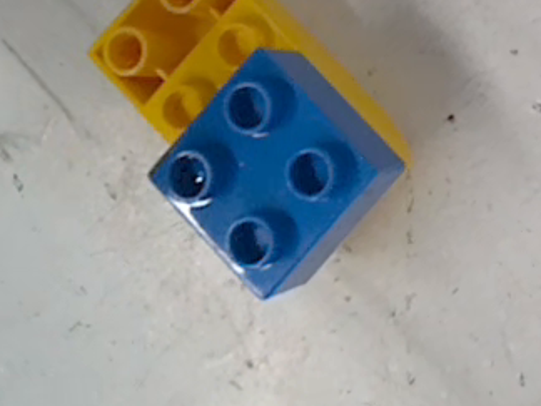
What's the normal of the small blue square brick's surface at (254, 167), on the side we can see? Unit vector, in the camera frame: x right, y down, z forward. (-0.34, 0.06, -0.94)
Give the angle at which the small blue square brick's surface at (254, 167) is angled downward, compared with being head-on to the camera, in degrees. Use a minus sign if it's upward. 2
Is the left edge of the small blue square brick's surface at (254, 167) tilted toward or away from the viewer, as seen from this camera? away
